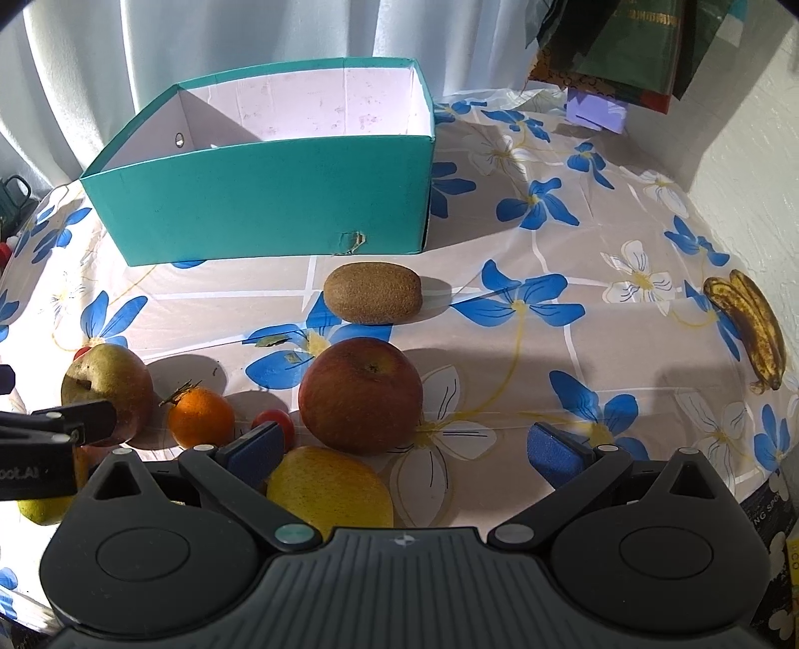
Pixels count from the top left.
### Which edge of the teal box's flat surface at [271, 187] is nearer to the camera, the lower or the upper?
The upper edge.

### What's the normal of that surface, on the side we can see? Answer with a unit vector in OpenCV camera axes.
x=0.03, y=0.84, z=-0.54

